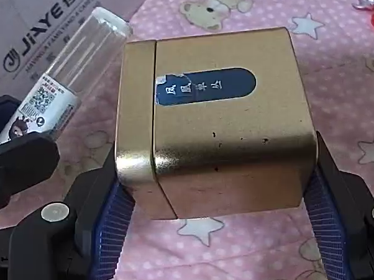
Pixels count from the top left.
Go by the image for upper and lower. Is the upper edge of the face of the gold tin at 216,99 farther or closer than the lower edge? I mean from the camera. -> Farther
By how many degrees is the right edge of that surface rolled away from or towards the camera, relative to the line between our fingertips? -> Towards by 5 deg
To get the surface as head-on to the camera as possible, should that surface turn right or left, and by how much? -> Turn it right by 6 deg
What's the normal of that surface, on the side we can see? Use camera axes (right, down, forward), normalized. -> (-0.15, -0.44, -0.89)
